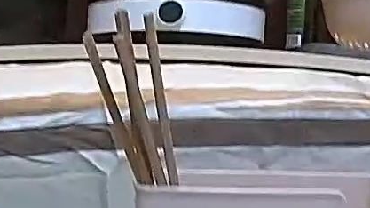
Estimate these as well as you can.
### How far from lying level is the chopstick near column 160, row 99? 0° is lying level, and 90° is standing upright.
74 degrees.

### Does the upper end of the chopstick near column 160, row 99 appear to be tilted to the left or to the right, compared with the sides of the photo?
Left.

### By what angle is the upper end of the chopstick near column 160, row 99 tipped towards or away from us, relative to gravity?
Towards by 12 degrees.

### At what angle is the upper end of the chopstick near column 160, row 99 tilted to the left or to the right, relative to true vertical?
Left by 11 degrees.

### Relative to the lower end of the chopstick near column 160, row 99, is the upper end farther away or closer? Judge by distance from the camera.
Closer.

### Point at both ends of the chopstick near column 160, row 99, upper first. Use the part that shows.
column 147, row 12 and column 174, row 185

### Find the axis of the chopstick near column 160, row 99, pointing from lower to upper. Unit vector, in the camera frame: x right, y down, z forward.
(-0.14, -0.95, -0.27)

